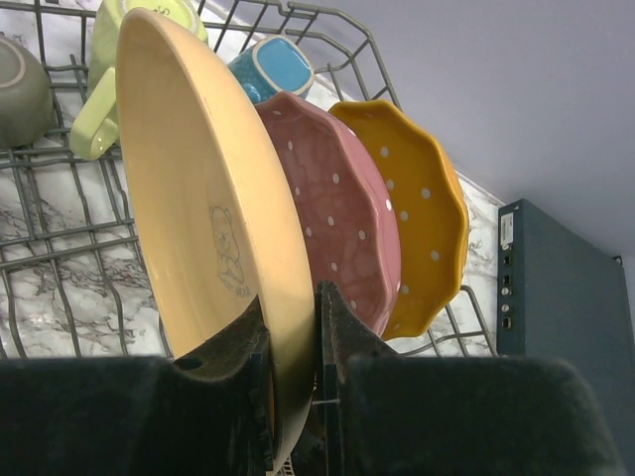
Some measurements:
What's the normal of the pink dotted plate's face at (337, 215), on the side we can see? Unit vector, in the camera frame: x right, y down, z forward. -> (-0.85, 0.25, -0.47)
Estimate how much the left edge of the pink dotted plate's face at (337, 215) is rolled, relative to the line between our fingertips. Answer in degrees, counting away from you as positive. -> 58
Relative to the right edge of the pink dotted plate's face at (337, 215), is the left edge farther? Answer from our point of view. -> Yes
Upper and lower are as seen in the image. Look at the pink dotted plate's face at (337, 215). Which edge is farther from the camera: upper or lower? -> Lower
